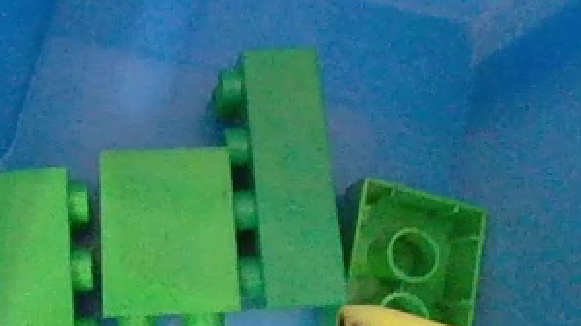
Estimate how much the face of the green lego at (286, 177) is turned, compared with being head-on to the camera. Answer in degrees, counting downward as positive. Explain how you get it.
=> Normal (right, down, forward): (0.19, -0.23, -0.95)
Result: -12
